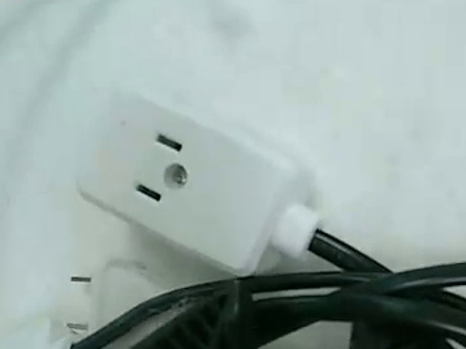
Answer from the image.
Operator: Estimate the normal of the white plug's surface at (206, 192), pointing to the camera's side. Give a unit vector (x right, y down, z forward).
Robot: (-0.46, -0.04, -0.89)
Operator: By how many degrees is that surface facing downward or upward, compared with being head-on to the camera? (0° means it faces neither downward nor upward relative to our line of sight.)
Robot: upward by 1 degree
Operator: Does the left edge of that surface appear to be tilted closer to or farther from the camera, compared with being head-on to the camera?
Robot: farther from the camera
